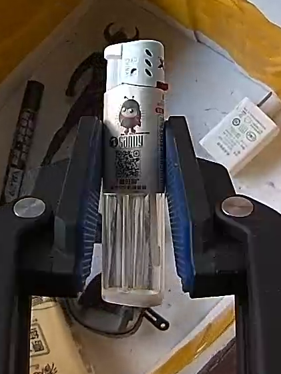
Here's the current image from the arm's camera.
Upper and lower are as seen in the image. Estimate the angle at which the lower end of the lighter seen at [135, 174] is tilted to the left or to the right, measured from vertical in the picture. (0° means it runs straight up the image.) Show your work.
Ends: lower [133, 306]; upper [136, 40]
Result: left by 1°
